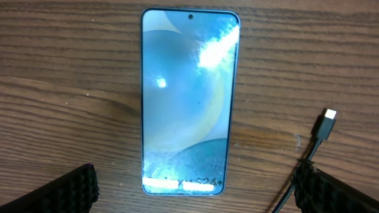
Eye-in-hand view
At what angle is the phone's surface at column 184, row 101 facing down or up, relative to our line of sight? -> down by 11°
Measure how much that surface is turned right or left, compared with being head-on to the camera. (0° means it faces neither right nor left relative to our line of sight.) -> right by 1°
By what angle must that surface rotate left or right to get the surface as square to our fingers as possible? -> turn it left by 3°
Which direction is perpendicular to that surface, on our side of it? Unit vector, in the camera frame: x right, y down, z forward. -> x=0.04, y=0.22, z=-0.98
